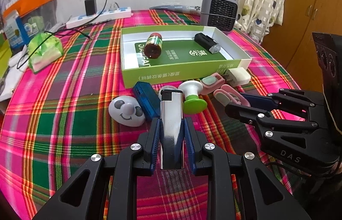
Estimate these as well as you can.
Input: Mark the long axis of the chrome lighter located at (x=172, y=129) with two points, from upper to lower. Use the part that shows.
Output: (x=172, y=89) and (x=172, y=169)
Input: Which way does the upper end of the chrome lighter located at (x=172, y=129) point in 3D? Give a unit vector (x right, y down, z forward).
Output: x=0.01, y=-0.96, z=0.26
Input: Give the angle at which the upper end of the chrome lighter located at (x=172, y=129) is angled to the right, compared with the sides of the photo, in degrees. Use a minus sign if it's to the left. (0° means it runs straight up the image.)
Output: 0
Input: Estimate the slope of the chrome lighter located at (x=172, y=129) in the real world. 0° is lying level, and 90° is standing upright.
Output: 18 degrees
